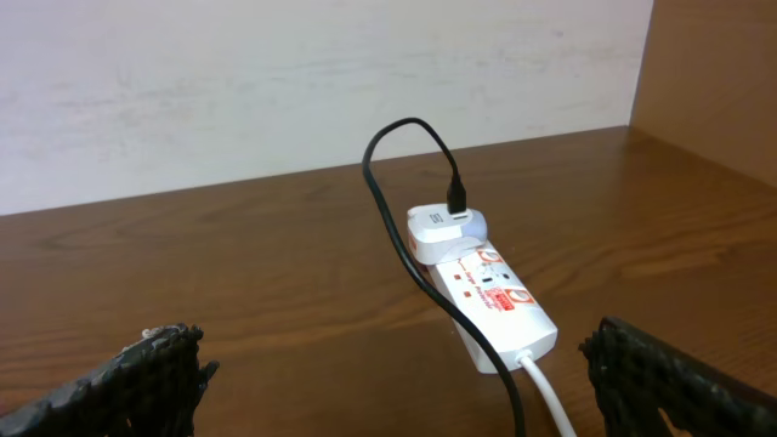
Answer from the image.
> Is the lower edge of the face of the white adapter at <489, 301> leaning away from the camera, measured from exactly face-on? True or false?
False
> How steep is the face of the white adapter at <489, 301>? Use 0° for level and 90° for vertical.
1 deg
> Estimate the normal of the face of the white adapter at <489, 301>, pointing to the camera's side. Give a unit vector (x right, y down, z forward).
(-0.08, -0.86, -0.51)
